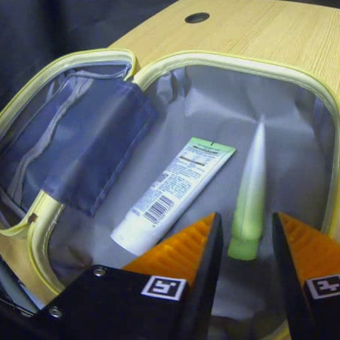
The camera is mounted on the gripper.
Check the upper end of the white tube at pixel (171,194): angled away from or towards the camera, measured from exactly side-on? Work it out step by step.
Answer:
Ends: upper (218,137); lower (125,249)
Axis, lower to upper (right, down, forward): [0.60, -0.76, 0.25]
Result: Away
